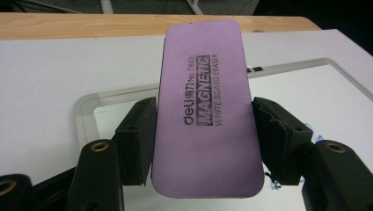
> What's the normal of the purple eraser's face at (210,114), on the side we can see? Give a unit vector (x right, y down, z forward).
(-0.12, -0.39, -0.91)
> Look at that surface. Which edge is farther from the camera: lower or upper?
The upper edge
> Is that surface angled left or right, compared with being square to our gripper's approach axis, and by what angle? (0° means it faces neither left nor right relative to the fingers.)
Left by 9 degrees
